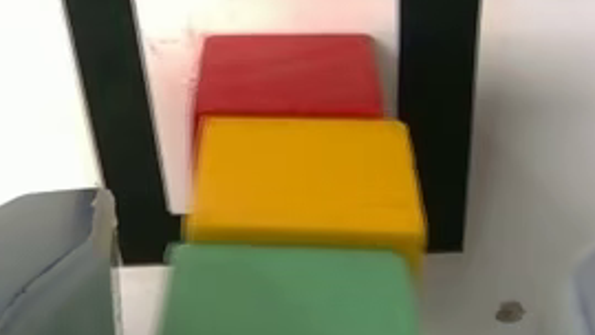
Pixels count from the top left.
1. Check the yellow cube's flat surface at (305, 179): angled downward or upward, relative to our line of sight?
Upward
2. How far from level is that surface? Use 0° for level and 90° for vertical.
87°
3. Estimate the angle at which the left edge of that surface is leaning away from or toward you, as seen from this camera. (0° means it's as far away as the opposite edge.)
4° toward me
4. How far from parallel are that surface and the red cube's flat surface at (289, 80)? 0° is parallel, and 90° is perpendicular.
3°
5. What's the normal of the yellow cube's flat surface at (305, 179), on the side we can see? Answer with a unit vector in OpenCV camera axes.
[0.03, -0.83, -0.56]
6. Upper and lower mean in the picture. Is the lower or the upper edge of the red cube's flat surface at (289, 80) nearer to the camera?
The lower edge
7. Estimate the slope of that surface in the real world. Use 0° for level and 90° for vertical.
90°
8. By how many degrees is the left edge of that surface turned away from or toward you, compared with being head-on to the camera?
2° toward me
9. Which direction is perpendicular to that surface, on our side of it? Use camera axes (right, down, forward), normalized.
[0.03, -0.86, -0.52]
